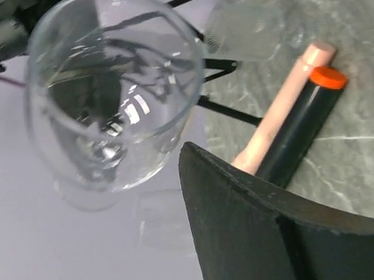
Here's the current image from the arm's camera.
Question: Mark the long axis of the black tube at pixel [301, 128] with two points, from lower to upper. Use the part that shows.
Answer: [268, 182] and [336, 70]

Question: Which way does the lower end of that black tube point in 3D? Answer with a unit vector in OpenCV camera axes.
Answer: (-0.28, 0.76, 0.58)

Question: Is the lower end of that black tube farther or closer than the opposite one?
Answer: Farther.

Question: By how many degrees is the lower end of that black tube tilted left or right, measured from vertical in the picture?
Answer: 31 degrees left.

